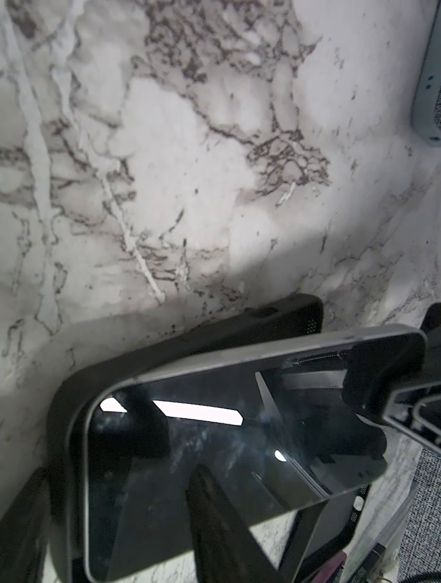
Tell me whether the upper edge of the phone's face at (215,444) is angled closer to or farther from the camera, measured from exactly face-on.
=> Closer to the camera
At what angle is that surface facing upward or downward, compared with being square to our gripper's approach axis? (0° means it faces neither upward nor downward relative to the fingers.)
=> Upward by 11°
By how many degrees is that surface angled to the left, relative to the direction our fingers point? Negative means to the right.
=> -25
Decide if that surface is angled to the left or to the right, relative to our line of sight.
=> To the right
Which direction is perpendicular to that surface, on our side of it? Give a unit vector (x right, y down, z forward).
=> x=0.67, y=0.23, z=-0.70
